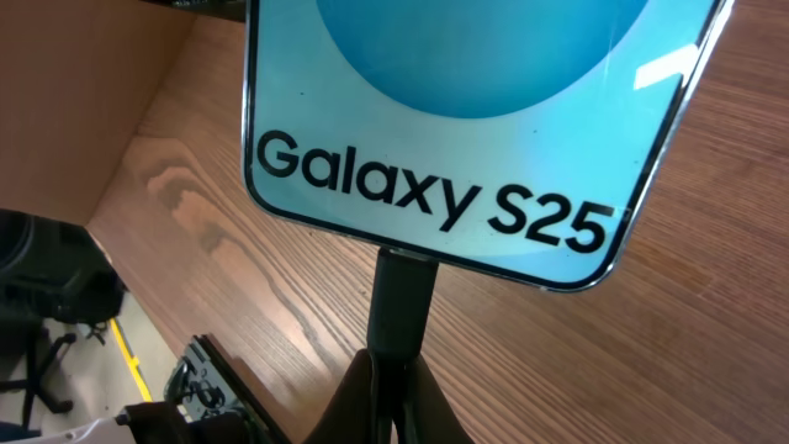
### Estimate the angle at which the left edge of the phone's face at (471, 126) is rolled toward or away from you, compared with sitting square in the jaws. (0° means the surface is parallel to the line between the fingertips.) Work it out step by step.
Normal (right, down, forward): (-0.20, 0.30, -0.93)
Line between the fingertips: (1.00, 0.01, 0.00)
Result: 12 degrees away

